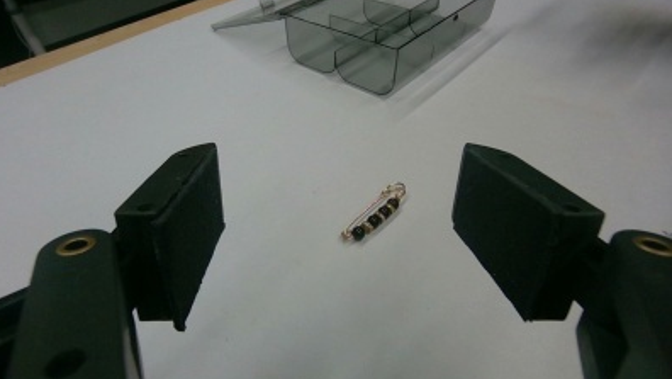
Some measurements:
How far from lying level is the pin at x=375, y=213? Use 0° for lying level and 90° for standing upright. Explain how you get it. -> Ends: left x=346, y=242; right x=403, y=185
Axis, right to left (right, down, forward): x=-0.63, y=0.54, z=-0.56
Up: x=-0.01, y=-0.70, z=-0.72
Result: 2°
